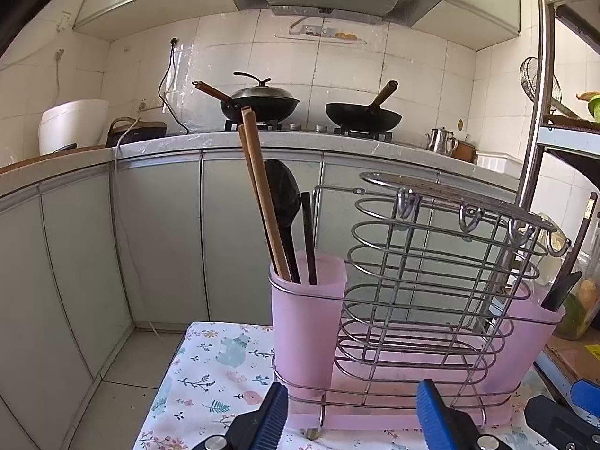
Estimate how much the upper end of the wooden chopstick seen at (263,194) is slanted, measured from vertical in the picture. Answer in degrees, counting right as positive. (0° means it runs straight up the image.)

-13

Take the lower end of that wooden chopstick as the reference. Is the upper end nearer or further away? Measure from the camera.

nearer

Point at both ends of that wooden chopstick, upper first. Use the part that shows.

(246,107) and (285,281)

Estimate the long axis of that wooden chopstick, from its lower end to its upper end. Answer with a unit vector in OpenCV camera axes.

(-0.20, -0.94, -0.28)

